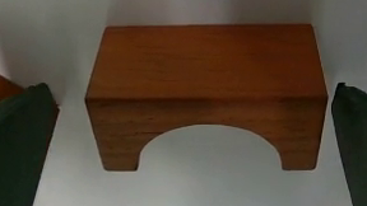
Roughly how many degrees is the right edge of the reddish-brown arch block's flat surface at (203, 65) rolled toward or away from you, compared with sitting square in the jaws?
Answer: Toward me by 1 degree
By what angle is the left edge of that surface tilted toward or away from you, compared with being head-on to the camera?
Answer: Away from me by 3 degrees
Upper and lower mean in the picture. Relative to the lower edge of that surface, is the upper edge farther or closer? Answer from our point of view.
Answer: Farther
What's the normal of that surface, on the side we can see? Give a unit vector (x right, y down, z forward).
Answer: (-0.07, -0.66, -0.75)
